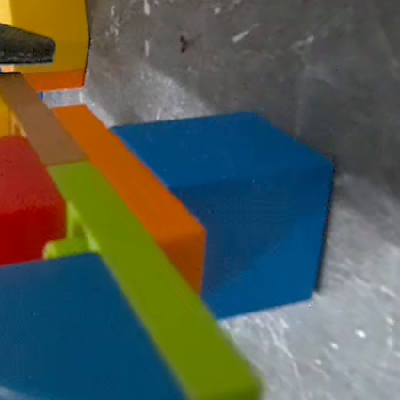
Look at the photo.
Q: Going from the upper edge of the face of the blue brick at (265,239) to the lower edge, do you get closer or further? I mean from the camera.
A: Further.
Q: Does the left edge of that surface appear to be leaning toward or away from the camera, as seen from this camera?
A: Toward the camera.
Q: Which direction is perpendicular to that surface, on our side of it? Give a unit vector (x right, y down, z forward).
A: x=0.38, y=0.42, z=-0.83
